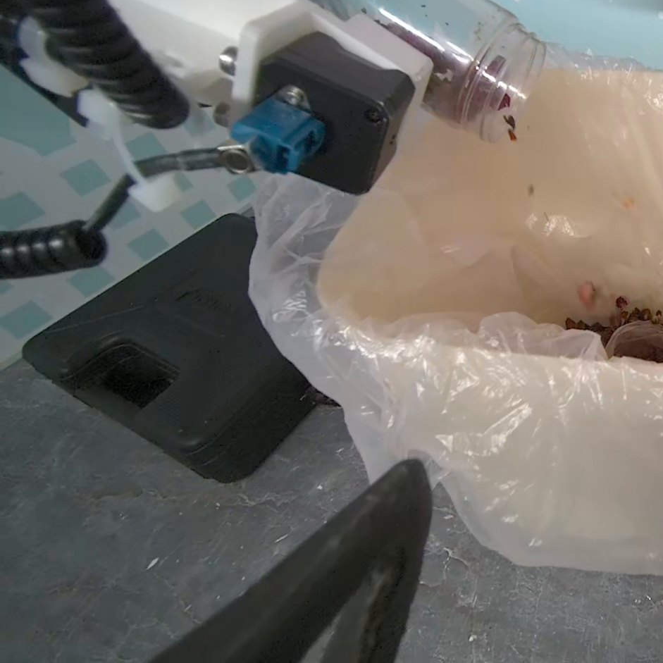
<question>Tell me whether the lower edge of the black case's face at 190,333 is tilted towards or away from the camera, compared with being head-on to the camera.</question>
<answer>towards</answer>
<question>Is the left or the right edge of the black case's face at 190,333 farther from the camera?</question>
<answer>left</answer>
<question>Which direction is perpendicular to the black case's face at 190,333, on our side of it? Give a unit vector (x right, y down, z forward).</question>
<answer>x=-0.41, y=-0.62, z=-0.66</answer>
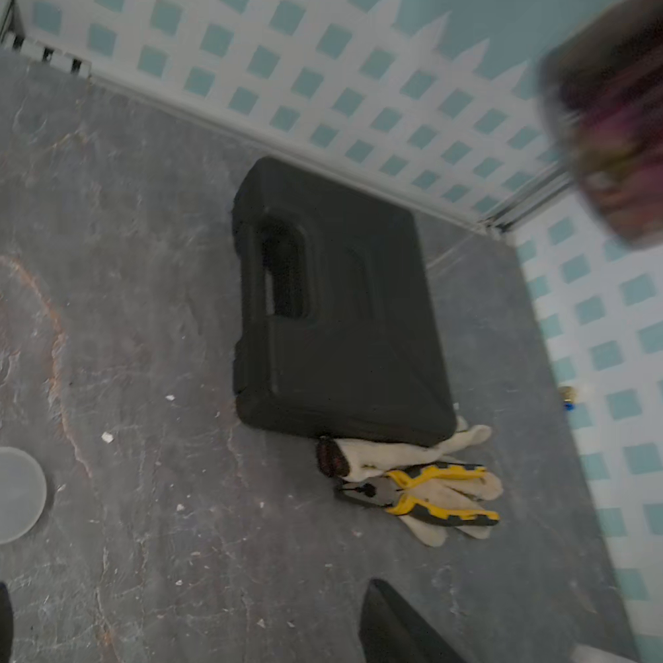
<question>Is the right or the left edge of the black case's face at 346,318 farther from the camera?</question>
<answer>right</answer>
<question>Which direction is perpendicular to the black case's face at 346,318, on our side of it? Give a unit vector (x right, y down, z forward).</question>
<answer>x=0.60, y=-0.42, z=-0.68</answer>
